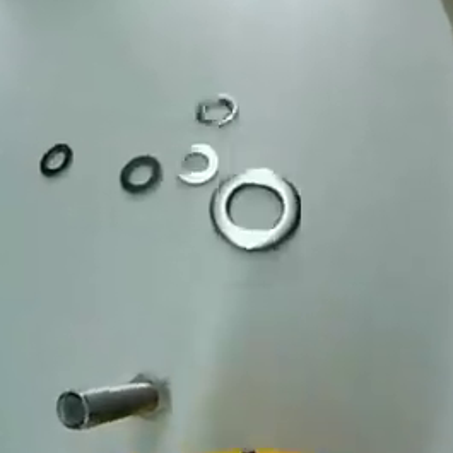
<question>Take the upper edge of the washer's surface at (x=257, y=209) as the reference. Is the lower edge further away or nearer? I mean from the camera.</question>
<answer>Nearer</answer>
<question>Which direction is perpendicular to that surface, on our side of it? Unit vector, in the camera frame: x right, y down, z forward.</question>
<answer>(-0.08, -0.39, -0.92)</answer>
